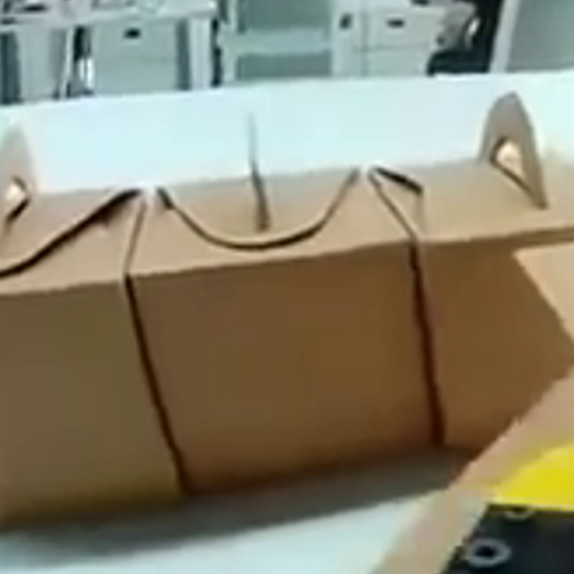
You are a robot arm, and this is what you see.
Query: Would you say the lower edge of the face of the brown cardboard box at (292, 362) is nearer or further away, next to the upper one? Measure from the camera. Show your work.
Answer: Normal (right, down, forward): x=0.06, y=0.37, z=-0.93
Result: Further away
